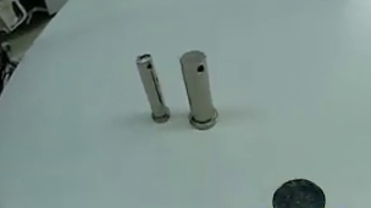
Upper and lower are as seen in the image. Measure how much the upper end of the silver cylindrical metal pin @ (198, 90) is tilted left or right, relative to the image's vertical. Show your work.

Ends: upper (191, 51); lower (206, 129)
Result: left by 10°

